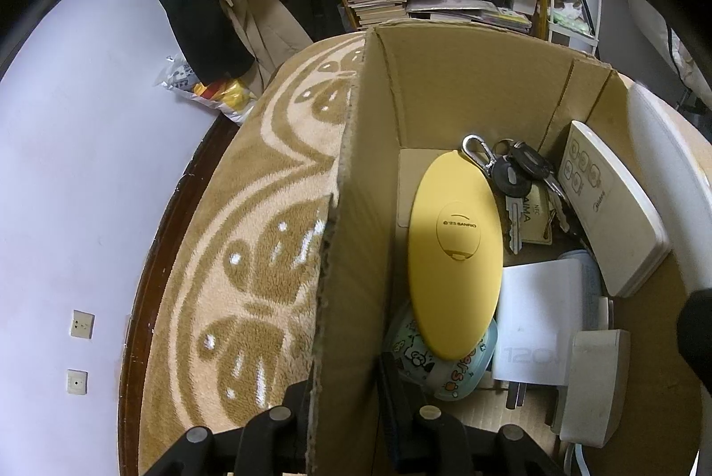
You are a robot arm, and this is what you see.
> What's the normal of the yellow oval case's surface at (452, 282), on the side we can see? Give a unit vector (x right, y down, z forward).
[-0.19, -0.49, -0.85]
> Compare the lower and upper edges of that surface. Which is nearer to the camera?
Lower
